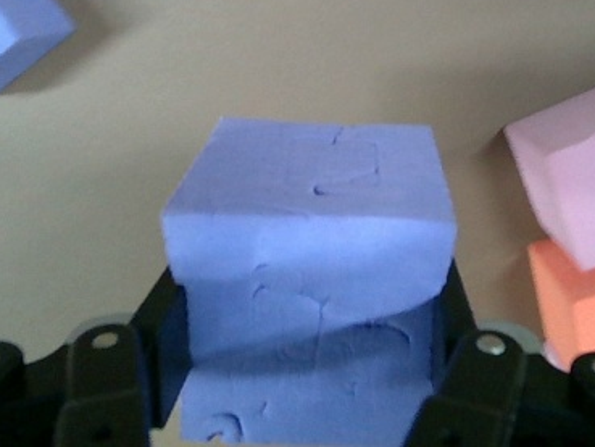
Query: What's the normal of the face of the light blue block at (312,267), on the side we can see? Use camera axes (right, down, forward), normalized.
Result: x=-0.08, y=0.47, z=-0.88
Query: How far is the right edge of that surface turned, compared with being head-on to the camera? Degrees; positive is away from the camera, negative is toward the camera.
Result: -4
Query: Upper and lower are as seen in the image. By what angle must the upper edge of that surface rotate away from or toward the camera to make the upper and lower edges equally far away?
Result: Turn it away from the camera by 32 degrees
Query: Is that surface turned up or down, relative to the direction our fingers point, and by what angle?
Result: Down by 9 degrees
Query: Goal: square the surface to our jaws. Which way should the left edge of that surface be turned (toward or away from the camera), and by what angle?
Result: 0 degrees
